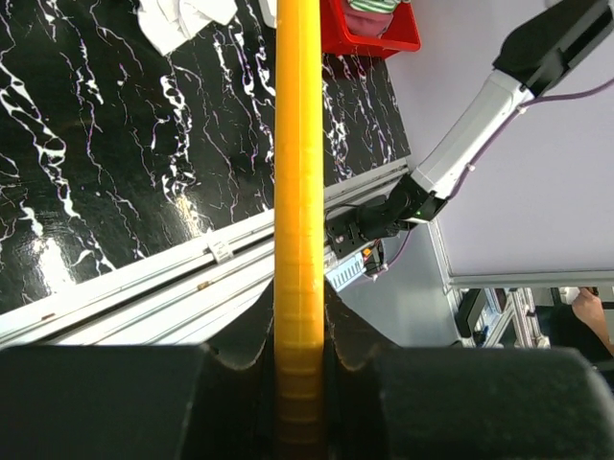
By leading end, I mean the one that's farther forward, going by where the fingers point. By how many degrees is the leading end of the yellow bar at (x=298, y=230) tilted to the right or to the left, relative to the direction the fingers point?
1° to the left
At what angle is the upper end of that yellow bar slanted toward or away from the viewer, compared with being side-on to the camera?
6° away from the viewer
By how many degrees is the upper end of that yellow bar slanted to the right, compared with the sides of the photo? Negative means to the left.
0
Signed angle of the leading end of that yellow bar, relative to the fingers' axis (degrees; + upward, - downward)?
37
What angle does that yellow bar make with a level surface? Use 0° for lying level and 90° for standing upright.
4°
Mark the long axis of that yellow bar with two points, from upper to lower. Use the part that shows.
(x=298, y=0) and (x=299, y=458)
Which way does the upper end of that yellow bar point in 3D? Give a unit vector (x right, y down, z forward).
x=0.00, y=-1.00, z=0.07
